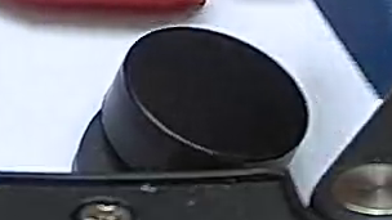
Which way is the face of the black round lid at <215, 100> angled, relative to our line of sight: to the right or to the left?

Right.

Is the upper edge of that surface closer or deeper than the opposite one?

Deeper.

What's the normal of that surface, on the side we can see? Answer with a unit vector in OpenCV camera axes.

(0.31, -0.58, -0.76)

